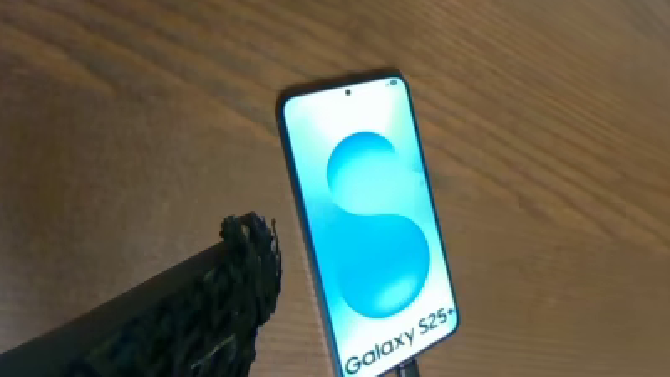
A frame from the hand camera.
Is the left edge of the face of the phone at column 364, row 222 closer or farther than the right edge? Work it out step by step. Normal (right, down, forward): (0.36, 0.03, -0.93)
Result: closer
